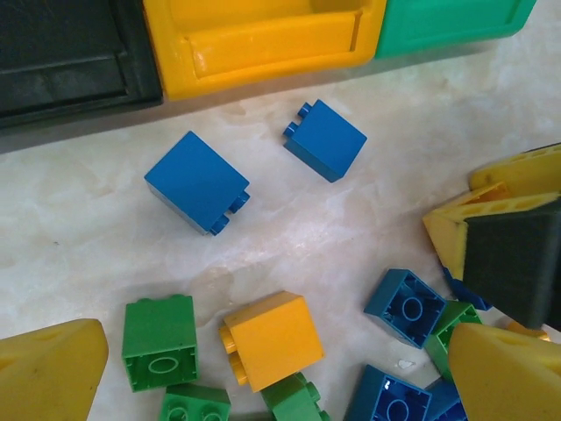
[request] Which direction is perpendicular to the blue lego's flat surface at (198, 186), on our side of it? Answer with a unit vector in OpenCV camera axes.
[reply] (0.27, -0.14, -0.95)
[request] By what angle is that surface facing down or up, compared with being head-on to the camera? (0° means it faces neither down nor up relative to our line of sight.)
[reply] Up by 12 deg.
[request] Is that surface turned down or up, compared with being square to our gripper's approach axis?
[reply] Up.
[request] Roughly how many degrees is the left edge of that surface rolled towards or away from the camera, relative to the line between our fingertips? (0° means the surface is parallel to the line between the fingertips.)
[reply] Towards by 15 deg.
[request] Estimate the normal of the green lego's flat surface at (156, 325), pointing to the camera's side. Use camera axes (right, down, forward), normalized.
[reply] (0.10, -0.82, -0.56)
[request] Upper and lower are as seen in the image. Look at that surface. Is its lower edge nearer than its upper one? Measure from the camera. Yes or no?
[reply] Yes.
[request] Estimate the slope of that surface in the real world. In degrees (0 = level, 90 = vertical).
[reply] 47 deg.
